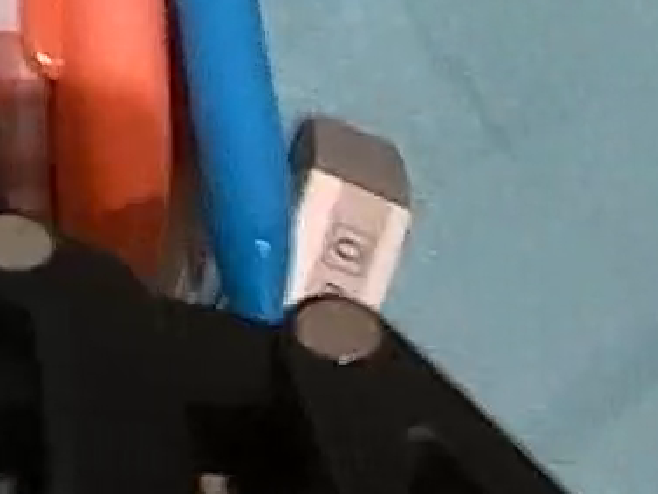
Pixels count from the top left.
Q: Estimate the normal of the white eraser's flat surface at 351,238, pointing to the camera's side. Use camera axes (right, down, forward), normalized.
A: [0.51, -0.09, -0.86]
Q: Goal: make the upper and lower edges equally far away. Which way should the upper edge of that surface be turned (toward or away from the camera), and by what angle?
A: Turn it 7 degrees toward the camera.
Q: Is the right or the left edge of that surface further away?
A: Right.
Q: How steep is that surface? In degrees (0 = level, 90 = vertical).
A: 3 degrees.
